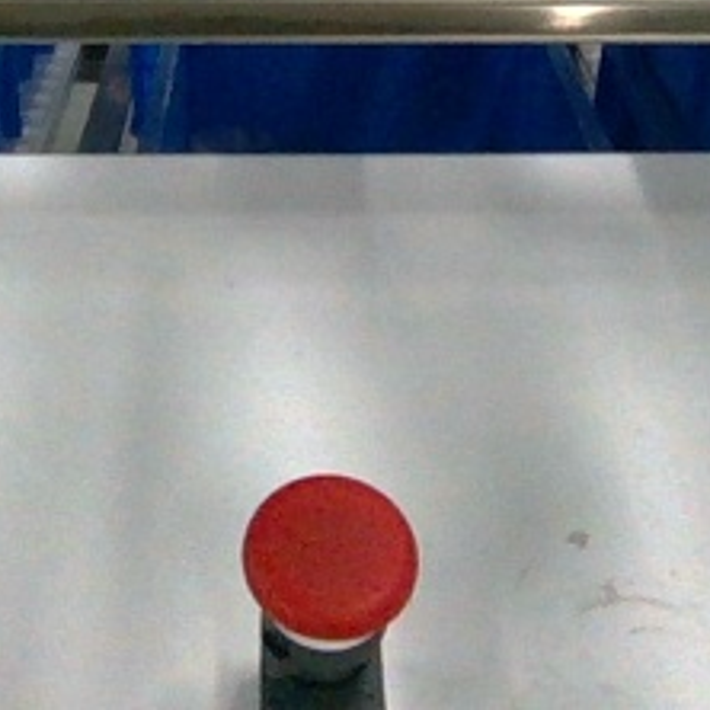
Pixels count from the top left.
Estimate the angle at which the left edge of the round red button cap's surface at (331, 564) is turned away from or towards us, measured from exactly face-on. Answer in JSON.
{"direction": "towards", "degrees": 1}
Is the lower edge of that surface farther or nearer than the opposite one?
nearer
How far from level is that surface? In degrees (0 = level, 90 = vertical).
8°
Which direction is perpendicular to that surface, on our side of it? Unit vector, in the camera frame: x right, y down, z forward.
(0.02, -0.58, -0.82)
